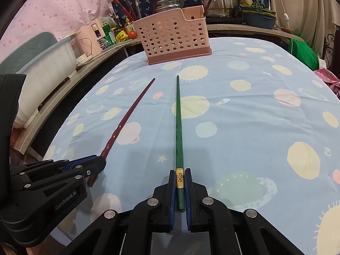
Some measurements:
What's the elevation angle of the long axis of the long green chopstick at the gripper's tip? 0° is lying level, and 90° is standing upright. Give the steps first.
Ends: upper <177, 75>; lower <180, 212>
Axis, lower to upper (right, down, forward): x=0.03, y=-0.70, z=0.72
Up: x=-0.28, y=-0.67, z=-0.69
Result: 2 degrees

